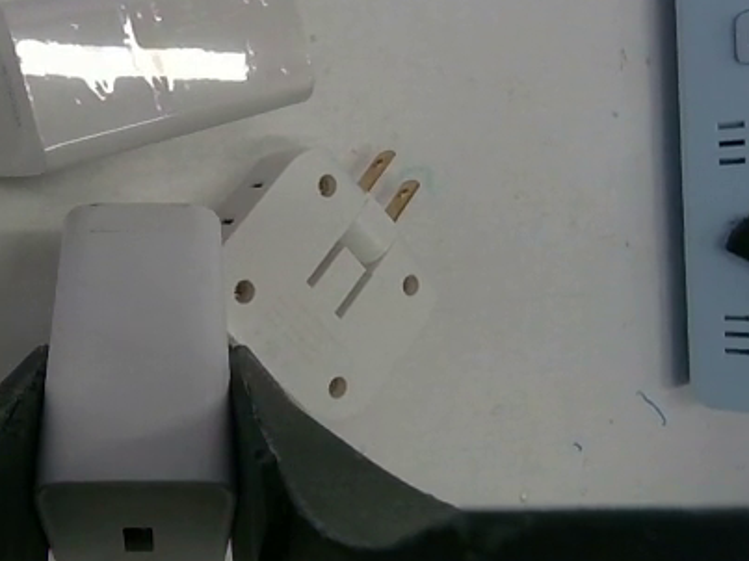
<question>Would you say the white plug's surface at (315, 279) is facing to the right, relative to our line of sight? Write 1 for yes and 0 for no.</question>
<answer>1</answer>
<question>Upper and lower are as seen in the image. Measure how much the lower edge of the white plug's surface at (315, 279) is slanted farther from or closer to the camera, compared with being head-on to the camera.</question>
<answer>8 degrees farther.</answer>
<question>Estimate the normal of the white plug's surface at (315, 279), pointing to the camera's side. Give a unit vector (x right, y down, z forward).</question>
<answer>x=0.66, y=0.12, z=-0.74</answer>
